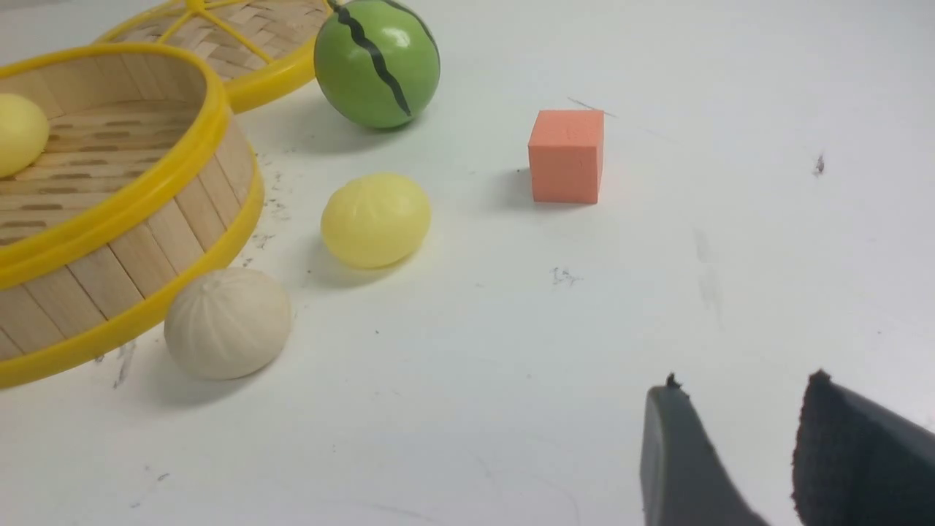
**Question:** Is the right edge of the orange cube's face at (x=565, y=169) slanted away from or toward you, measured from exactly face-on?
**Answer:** Toward me.

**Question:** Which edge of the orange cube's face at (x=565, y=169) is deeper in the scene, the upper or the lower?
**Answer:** The lower edge.

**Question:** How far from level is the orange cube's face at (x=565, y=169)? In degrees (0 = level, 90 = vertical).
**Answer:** 88 degrees.

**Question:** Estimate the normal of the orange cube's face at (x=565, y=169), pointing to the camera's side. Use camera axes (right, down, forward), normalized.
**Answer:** [-0.24, 0.71, -0.66]

